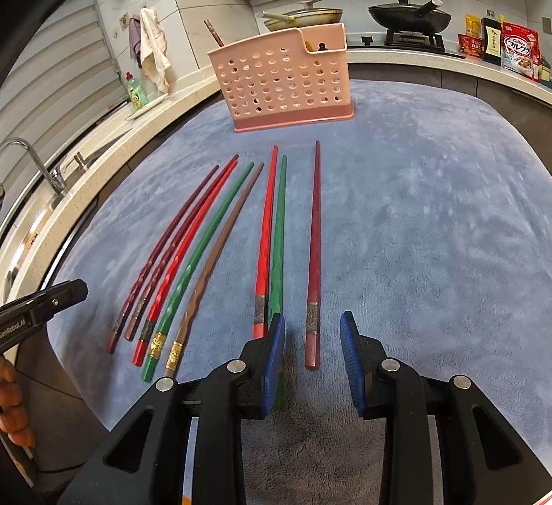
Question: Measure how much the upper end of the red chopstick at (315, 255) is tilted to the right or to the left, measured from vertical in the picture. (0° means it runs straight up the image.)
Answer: Right by 2°

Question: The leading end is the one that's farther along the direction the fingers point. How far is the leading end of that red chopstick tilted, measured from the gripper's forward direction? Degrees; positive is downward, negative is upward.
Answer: -41

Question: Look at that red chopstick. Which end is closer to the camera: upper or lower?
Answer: Lower

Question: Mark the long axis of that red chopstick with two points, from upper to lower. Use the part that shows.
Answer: (318, 141) and (311, 370)

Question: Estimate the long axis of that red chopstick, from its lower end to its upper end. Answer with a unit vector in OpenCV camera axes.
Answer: (0.12, -0.80, 0.59)

